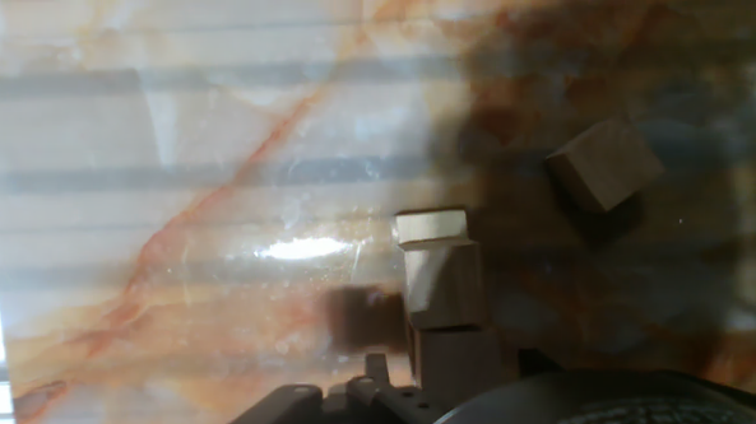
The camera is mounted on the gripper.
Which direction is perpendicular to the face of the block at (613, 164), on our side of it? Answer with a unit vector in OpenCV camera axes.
(0.01, -0.02, -1.00)
